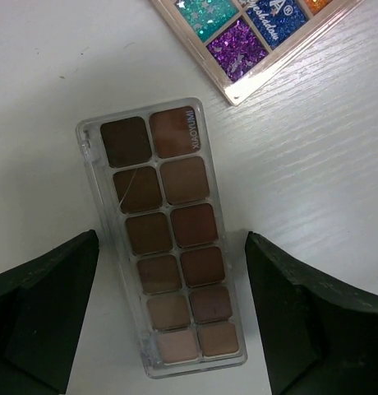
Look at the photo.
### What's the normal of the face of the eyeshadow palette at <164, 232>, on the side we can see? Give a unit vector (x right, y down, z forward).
(0.00, 0.28, -0.96)

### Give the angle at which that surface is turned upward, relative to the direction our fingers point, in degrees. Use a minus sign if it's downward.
34

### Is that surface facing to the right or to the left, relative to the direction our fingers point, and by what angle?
1° left

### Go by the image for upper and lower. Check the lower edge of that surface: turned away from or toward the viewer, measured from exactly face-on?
away

